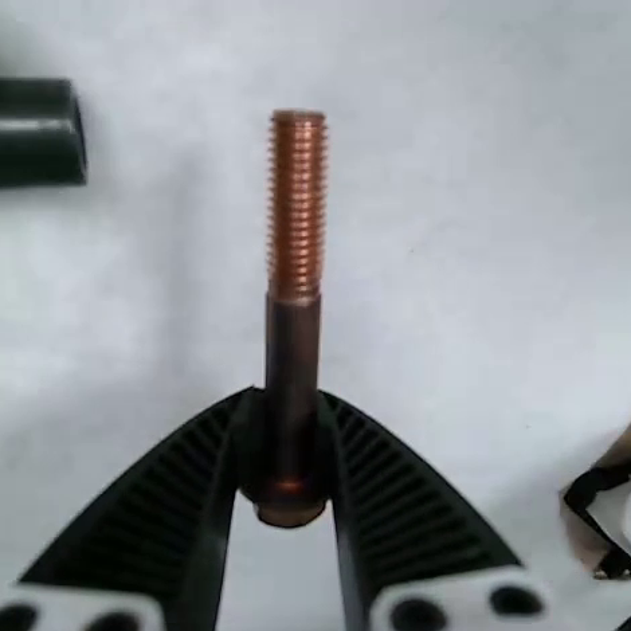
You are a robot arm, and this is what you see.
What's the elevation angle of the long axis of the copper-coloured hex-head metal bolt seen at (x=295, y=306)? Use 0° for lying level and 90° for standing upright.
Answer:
7°
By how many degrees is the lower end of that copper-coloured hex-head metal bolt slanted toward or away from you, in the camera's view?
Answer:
away from me by 26°
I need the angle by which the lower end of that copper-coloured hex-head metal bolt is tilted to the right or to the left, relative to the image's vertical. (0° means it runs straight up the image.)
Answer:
to the left by 2°
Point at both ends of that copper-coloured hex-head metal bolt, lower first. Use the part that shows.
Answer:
(x=288, y=498) and (x=302, y=110)
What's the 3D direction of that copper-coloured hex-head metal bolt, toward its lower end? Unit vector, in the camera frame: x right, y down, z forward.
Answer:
(-0.05, 0.91, 0.41)
